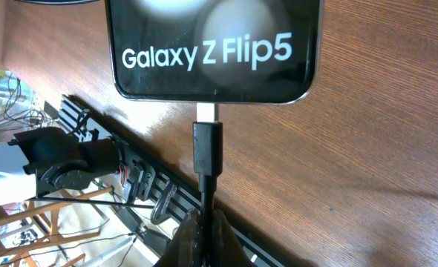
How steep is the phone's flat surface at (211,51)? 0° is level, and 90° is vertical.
8°.
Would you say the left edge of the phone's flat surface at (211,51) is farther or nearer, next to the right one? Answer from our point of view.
Farther.
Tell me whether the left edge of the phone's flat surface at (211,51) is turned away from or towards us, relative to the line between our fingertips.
Away from us.
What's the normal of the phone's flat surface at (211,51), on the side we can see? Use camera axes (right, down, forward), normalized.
[-0.40, 0.23, -0.89]
